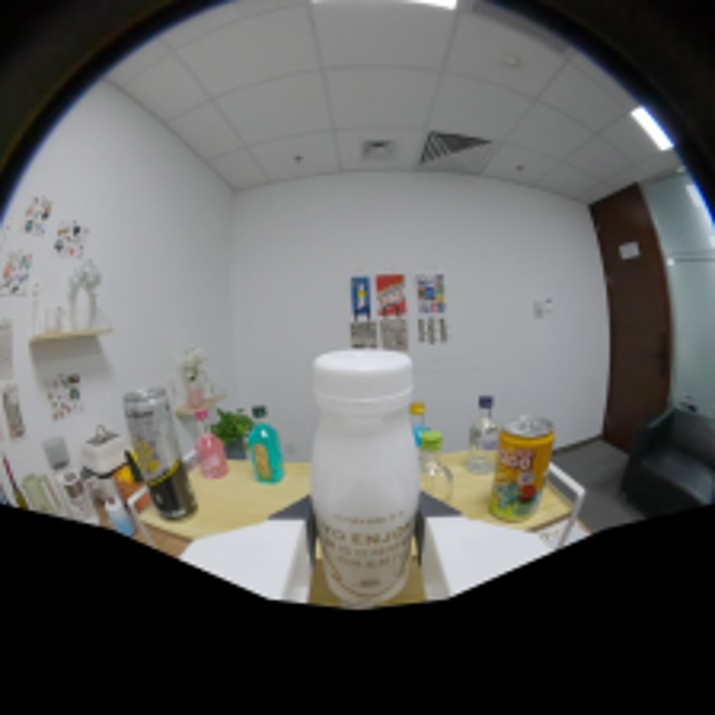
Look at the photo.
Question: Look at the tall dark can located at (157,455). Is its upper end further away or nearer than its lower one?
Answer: nearer

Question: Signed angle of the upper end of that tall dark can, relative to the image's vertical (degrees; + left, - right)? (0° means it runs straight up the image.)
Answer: 17

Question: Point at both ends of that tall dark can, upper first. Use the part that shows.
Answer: (142,389) and (181,518)

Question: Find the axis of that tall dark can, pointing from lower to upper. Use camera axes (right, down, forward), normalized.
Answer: (-0.08, -0.99, -0.10)

